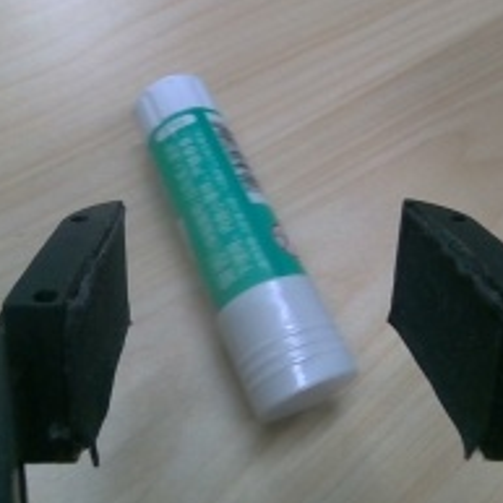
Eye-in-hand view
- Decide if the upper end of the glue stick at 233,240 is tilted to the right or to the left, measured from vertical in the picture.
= left
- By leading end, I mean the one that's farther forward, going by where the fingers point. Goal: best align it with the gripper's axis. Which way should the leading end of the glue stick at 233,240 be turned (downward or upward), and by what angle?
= turn it down by 41°
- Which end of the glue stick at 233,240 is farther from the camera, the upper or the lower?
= upper
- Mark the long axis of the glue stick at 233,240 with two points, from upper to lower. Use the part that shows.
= 159,80 and 309,407
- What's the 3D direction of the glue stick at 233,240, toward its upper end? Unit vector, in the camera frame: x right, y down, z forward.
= x=-0.39, y=-0.83, z=0.40
